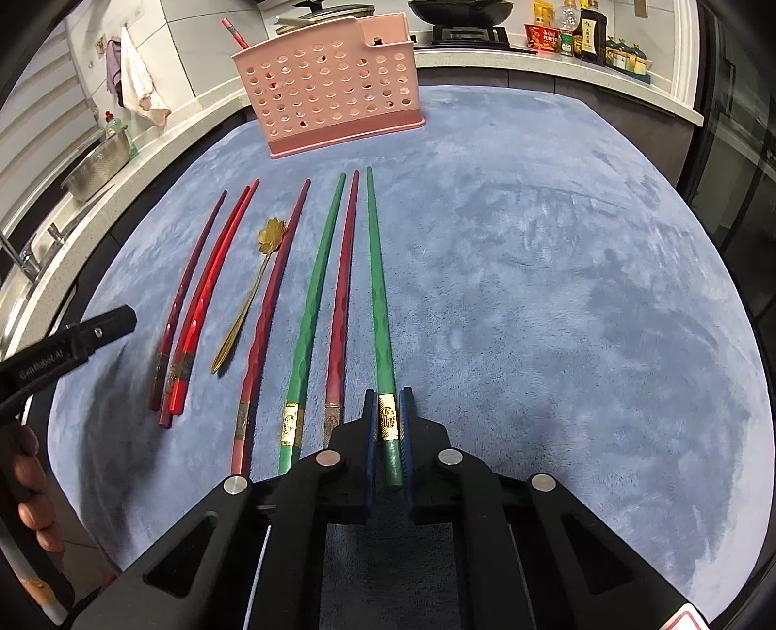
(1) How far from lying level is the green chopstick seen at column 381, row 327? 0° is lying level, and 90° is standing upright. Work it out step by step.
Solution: Ends: upper column 369, row 166; lower column 395, row 487
Axis, lower to upper (right, down, forward): (-0.08, -0.80, 0.59)
Up: (-0.17, -0.56, -0.82)
Result: 1°
